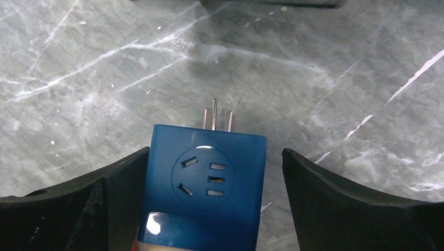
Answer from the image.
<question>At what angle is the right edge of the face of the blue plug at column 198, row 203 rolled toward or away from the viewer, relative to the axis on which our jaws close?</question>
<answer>Toward the viewer by 3°.</answer>
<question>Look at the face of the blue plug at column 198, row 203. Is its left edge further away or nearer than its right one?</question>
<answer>Further away.</answer>
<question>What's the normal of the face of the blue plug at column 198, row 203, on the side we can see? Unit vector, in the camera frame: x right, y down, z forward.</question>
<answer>x=-0.08, y=-0.10, z=-0.99</answer>
